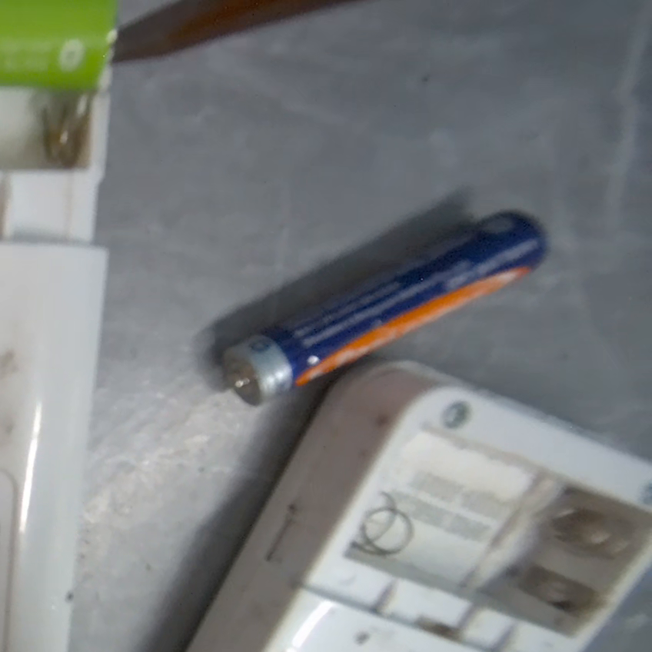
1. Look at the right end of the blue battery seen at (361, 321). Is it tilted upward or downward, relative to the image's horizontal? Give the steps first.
Ends: right (543, 231); left (231, 385)
Result: up
